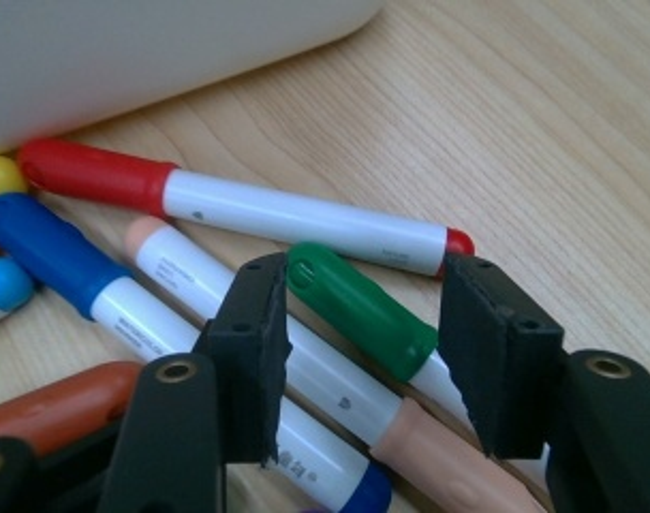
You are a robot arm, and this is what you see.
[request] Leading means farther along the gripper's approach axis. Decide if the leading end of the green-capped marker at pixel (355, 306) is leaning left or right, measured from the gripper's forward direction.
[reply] Left
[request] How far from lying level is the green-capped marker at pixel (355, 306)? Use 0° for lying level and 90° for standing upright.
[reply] 2°
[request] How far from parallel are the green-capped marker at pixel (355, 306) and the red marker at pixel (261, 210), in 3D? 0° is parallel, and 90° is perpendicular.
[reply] 31°
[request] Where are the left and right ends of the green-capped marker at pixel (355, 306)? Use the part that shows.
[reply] (291, 249) and (421, 365)
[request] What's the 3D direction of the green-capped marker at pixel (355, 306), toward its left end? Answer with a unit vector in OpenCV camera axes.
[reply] [-0.73, -0.64, 0.23]
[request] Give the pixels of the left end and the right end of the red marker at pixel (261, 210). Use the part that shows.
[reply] (18, 157) and (472, 256)
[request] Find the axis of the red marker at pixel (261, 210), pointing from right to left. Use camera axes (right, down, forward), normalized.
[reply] [-0.98, -0.22, 0.04]
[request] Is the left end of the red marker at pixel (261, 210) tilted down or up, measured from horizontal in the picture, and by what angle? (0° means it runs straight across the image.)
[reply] Up by 12°
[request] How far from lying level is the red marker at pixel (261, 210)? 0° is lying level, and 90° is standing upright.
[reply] 0°
